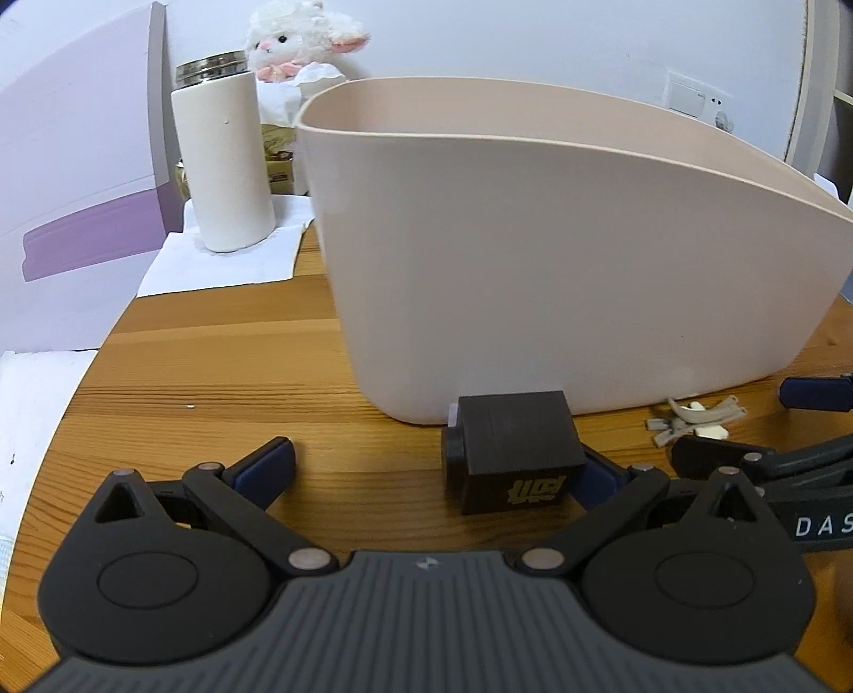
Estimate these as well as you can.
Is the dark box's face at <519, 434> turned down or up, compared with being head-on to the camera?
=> Up.
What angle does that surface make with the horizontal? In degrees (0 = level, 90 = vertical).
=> 8 degrees.
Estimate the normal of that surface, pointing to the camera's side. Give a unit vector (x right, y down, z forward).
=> x=-0.03, y=-0.81, z=-0.59
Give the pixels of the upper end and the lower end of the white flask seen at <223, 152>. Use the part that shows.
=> <212, 56> and <242, 248>
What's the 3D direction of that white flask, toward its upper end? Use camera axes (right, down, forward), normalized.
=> x=0.02, y=-0.74, z=-0.67
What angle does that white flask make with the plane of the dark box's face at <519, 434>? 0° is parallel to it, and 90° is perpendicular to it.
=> 83 degrees.
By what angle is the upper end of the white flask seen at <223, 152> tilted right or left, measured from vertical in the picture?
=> Left by 9 degrees.
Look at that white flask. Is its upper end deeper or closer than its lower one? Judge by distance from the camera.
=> Closer.
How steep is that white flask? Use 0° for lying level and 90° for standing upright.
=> 88 degrees.
